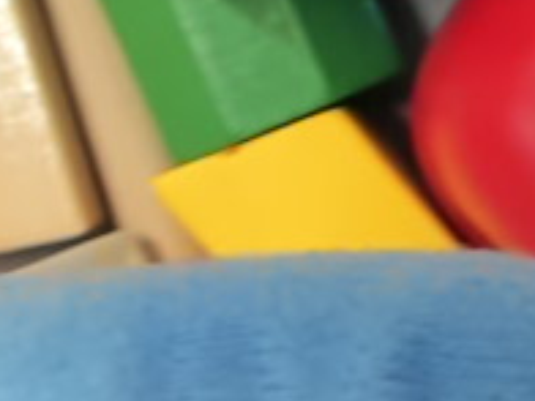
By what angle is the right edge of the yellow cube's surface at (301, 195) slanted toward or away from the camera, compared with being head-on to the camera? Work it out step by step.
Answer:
Normal (right, down, forward): (-0.20, 0.04, -0.98)
Result: toward by 10 degrees
